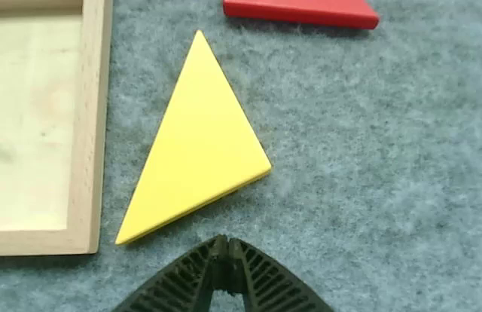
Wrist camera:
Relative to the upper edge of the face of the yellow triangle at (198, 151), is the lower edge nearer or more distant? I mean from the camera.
Nearer
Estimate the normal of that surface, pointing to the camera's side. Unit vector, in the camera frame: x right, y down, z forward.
x=-0.05, y=-0.24, z=-0.97
